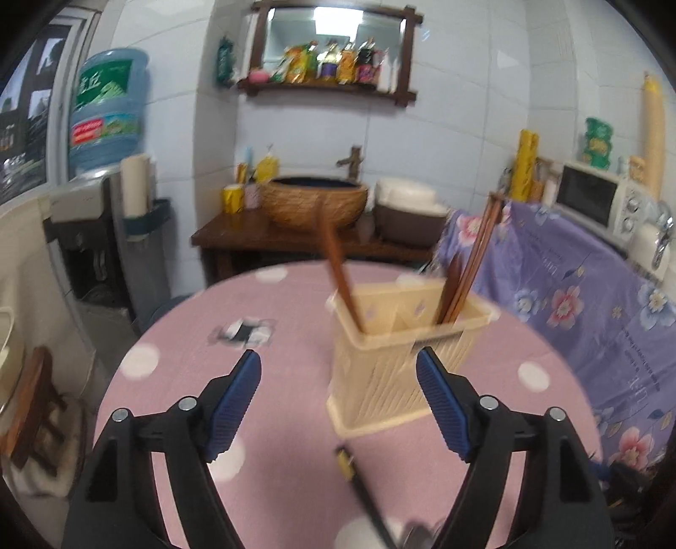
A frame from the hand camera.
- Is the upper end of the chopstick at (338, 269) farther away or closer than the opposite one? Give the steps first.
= Ends: upper (316, 204); lower (360, 334)
Axis, lower to upper (right, down, forward): [-0.31, -0.90, -0.29]
Result: Closer
